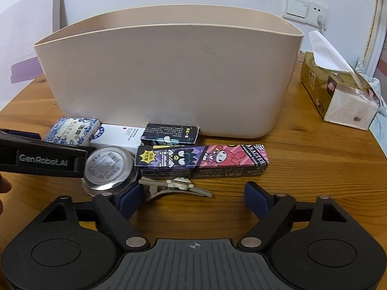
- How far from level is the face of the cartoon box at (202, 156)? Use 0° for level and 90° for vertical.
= 4 degrees.
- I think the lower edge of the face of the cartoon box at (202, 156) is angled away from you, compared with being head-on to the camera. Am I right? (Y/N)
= N
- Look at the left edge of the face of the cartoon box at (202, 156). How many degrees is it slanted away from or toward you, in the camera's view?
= Toward me by 4 degrees.
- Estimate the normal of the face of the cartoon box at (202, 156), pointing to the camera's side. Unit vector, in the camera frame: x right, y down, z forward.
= [0.02, -0.65, -0.76]
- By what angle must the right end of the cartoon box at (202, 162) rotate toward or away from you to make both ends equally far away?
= Turn it toward me by 6 degrees.
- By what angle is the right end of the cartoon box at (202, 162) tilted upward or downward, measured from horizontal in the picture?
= Upward by 1 degree.
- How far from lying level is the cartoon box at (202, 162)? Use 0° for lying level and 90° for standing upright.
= 1 degree.
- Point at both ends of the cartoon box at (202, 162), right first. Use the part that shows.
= (268, 160) and (135, 162)
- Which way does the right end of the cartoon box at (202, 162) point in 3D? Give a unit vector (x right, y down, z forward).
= [1.00, -0.01, 0.04]
